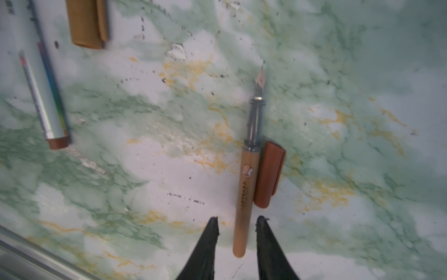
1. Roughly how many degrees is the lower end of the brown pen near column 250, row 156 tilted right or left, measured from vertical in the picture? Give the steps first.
Ends: lower column 238, row 257; upper column 261, row 67
Result: left by 7°
